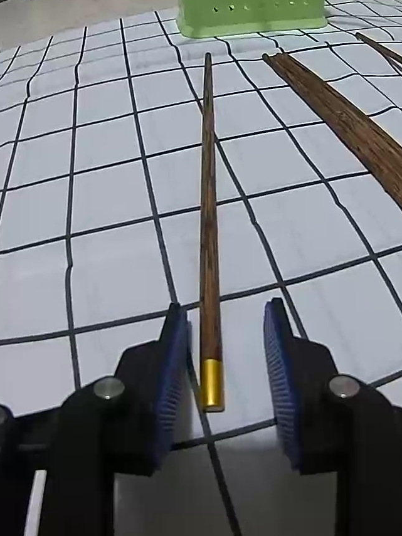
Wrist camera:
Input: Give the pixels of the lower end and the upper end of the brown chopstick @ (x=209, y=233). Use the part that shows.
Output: (x=212, y=412) and (x=208, y=54)
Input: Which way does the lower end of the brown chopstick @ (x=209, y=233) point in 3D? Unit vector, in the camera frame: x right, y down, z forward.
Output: [0.00, 0.80, -0.60]
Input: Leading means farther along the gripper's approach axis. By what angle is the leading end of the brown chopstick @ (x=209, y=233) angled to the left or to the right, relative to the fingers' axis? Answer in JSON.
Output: {"direction": "left", "degrees": 2}
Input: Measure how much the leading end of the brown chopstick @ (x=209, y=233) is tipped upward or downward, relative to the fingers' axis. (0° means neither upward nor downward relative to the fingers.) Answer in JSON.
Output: {"direction": "up", "degrees": 31}
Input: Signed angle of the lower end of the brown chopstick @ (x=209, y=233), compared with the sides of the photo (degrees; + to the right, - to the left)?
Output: 1
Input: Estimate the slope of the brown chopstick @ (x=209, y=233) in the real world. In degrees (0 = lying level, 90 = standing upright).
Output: 1°
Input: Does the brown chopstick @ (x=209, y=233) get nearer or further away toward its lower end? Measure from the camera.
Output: nearer
